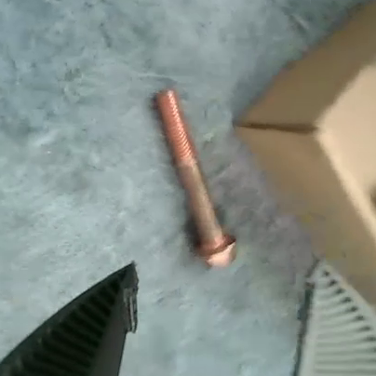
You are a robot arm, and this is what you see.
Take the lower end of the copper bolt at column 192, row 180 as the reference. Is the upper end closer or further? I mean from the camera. Closer
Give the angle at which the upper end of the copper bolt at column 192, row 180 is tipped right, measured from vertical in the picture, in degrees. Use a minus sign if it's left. -19
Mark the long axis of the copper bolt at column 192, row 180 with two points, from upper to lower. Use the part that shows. column 162, row 91 and column 221, row 266
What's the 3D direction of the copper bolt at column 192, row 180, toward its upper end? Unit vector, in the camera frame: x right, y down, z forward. (-0.31, -0.90, -0.29)
